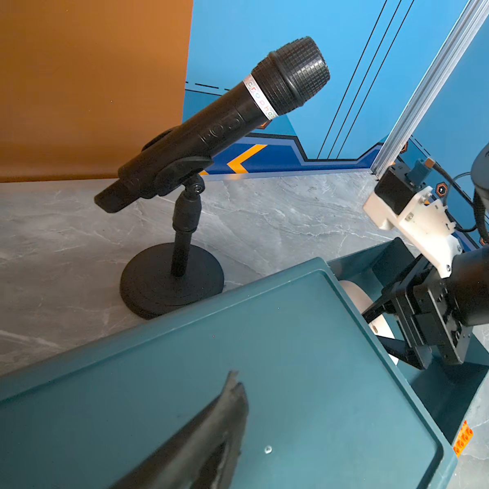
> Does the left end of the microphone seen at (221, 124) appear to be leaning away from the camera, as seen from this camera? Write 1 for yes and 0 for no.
1
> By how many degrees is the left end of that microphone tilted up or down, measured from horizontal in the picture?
Down by 35 deg
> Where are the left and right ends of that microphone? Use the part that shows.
(101, 208) and (321, 55)
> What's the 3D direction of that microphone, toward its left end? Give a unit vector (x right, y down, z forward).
(-0.75, 0.53, 0.40)
